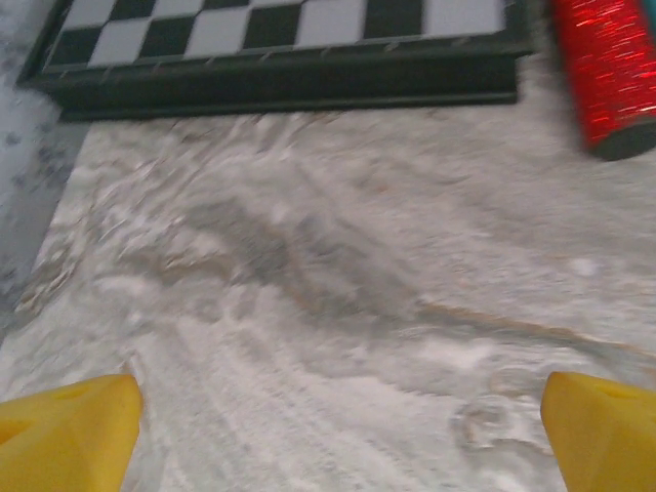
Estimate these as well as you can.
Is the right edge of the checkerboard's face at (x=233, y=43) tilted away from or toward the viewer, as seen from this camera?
Toward.

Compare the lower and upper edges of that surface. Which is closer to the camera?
Lower.

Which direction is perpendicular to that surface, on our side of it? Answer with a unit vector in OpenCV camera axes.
(-0.22, -0.33, -0.92)

